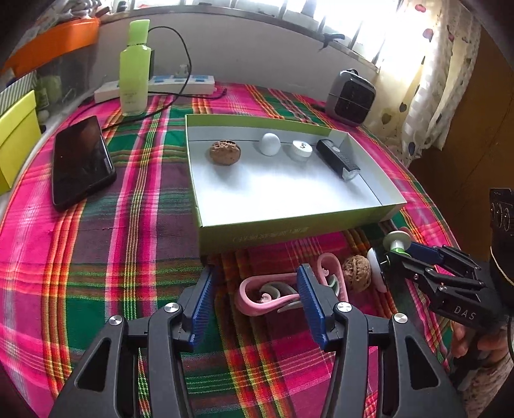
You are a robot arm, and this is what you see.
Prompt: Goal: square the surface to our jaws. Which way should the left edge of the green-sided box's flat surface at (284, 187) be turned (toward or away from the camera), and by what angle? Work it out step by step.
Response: Normal (right, down, forward): x=0.25, y=-0.62, z=-0.75
Line between the fingertips: x=1.00, y=0.01, z=0.01
Result: turn it away from the camera by 14°

